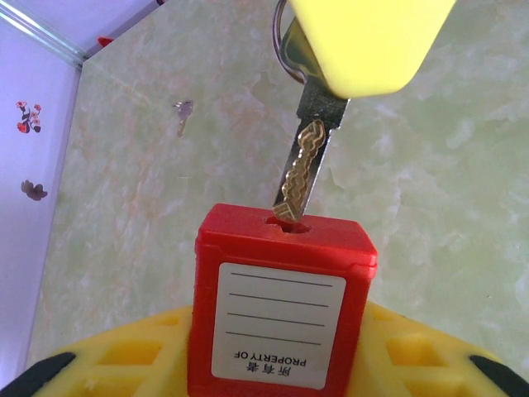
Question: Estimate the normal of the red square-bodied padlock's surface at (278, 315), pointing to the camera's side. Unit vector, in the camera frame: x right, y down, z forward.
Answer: x=-0.06, y=0.24, z=-0.97

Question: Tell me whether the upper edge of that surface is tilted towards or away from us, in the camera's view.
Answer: towards us

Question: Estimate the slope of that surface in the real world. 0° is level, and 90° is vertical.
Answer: 42°

